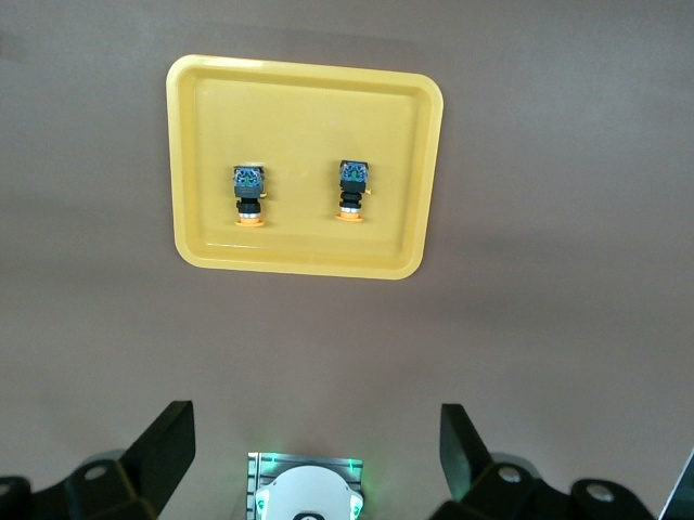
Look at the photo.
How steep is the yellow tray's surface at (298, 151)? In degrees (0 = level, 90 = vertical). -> 0 deg
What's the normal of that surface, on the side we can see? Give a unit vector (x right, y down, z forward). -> x=0.02, y=0.32, z=-0.95
